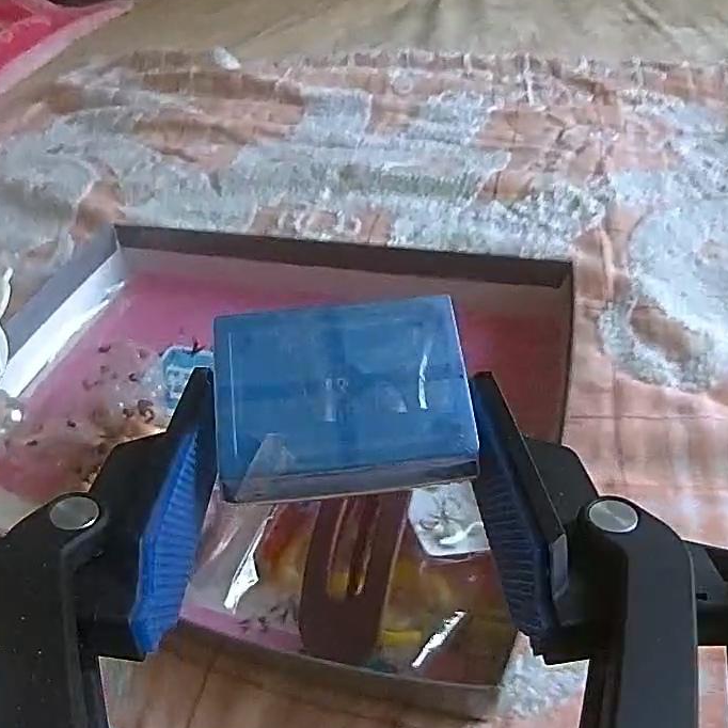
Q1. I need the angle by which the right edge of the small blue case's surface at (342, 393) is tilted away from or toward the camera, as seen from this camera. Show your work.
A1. Normal (right, down, forward): (-0.03, -0.27, -0.96)
Result: 4° toward the camera

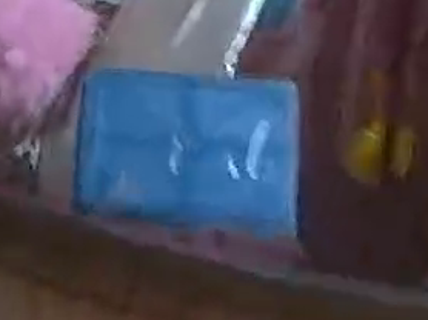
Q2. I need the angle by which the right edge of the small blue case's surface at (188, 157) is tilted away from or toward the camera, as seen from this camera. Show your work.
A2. Normal (right, down, forward): (0.01, -0.16, -0.99)
Result: 1° toward the camera

